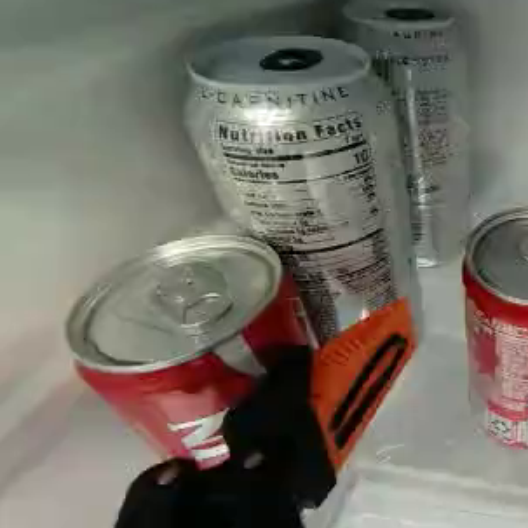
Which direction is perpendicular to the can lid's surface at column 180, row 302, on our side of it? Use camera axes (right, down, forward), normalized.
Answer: [-0.27, -0.68, -0.68]
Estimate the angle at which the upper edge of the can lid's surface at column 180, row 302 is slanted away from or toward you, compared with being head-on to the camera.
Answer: away by 42 degrees
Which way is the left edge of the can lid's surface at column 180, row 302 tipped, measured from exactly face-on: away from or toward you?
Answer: away
